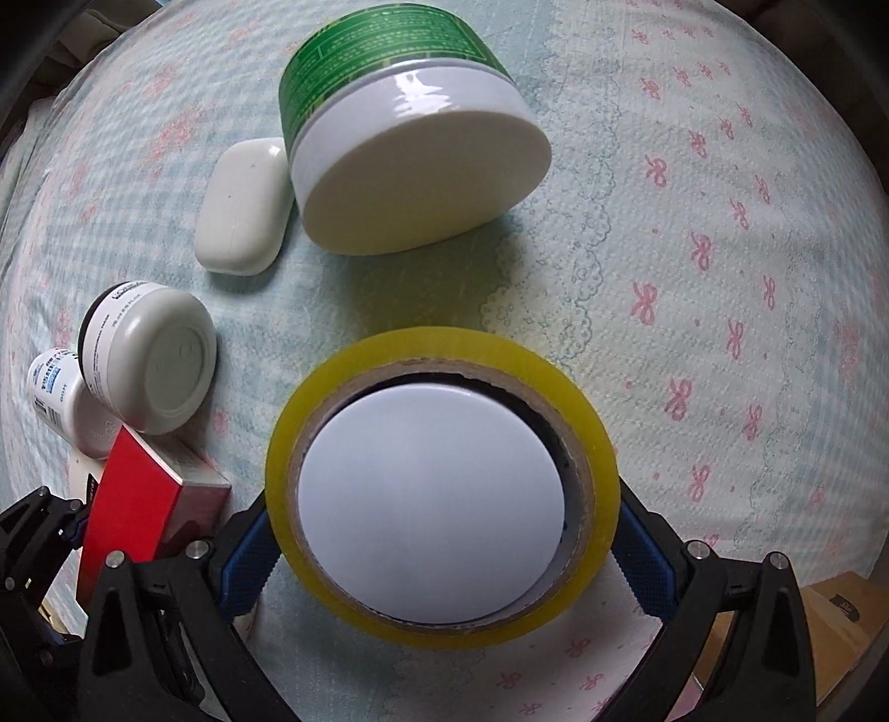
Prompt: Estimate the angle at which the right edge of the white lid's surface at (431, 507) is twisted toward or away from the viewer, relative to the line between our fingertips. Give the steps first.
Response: Normal (right, down, forward): (-0.05, -0.06, -1.00)
Line between the fingertips: (1.00, 0.00, 0.00)
Result: Toward by 3 deg

